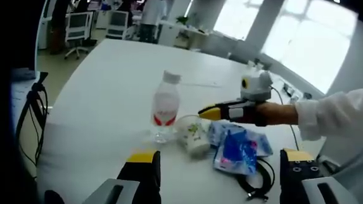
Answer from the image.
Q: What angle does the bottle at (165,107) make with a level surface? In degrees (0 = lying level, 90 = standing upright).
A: 81 degrees.
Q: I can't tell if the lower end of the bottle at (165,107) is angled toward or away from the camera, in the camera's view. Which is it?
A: Away.
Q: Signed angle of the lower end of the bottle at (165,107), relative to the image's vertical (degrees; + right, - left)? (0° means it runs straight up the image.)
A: -8
